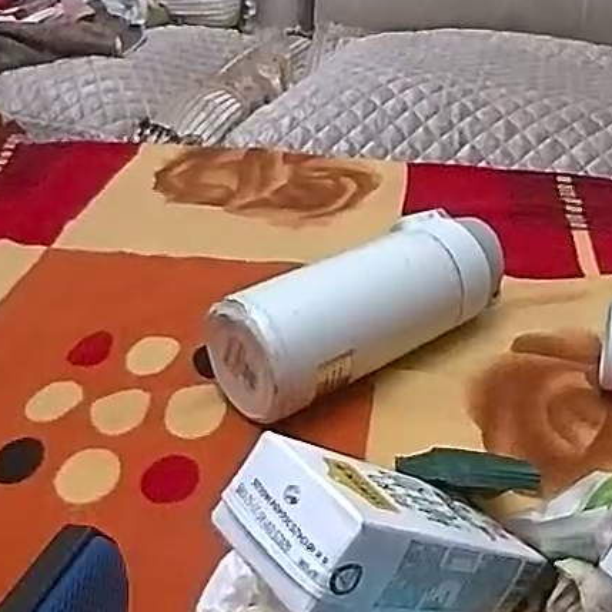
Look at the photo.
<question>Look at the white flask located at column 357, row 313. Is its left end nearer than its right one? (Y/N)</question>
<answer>Y</answer>
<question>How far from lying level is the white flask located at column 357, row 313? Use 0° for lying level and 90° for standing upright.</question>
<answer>0 degrees</answer>
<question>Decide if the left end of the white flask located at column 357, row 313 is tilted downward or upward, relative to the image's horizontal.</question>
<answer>downward</answer>
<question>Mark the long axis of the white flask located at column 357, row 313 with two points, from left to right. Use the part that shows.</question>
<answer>column 214, row 379 and column 501, row 247</answer>
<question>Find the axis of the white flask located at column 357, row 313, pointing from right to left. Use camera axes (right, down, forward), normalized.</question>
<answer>[-0.78, 0.33, -0.53]</answer>
